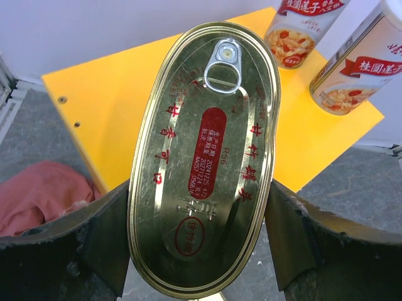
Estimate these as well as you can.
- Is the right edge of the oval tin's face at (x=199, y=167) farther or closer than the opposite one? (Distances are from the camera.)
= Farther.
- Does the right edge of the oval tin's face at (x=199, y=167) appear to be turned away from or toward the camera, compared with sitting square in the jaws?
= Away.
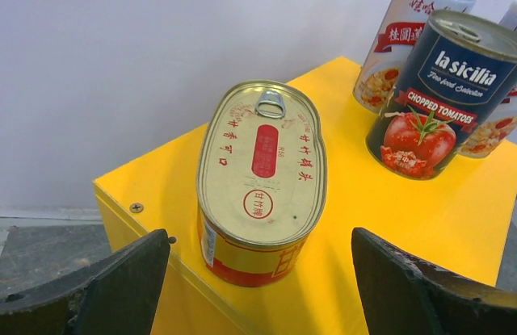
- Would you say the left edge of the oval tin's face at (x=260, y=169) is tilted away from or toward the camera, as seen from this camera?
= Toward.
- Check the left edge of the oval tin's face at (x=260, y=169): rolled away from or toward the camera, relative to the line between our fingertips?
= Toward.
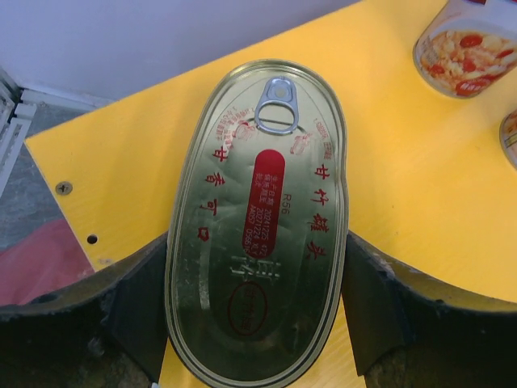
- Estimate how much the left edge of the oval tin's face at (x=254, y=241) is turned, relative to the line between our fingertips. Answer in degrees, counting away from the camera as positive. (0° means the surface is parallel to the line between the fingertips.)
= -8
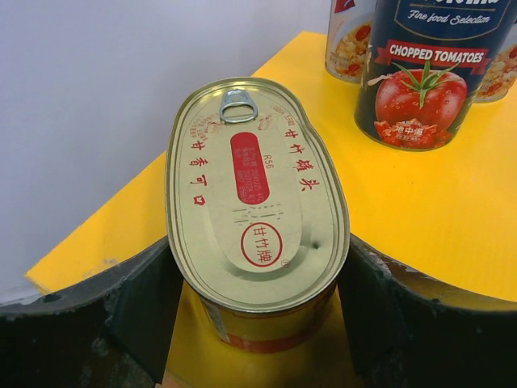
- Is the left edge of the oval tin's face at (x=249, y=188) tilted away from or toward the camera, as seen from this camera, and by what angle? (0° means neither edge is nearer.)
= Away by 5°.
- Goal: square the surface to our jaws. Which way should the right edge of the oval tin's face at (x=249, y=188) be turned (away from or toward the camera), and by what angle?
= Turn it away from the camera by 2°.
